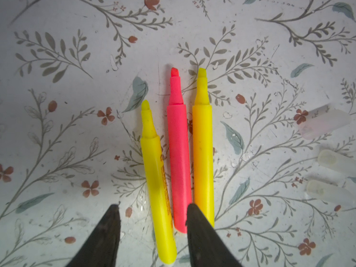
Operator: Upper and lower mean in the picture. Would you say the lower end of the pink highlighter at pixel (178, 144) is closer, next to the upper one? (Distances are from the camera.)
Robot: no
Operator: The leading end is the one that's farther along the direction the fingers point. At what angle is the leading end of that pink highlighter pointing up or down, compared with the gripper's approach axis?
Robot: 68° up
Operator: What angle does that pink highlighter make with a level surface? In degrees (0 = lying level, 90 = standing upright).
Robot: 1°
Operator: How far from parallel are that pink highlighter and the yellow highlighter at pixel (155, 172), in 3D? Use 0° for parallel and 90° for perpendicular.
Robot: 5°
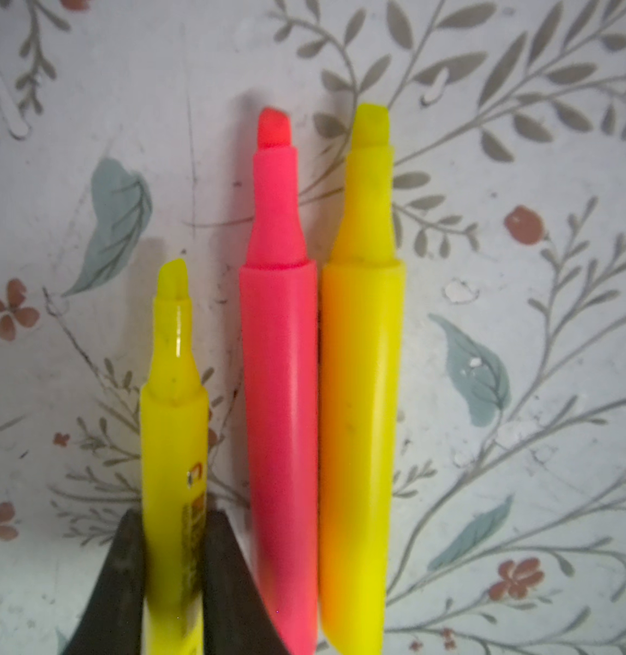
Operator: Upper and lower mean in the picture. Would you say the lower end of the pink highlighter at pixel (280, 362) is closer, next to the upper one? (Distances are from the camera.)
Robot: no
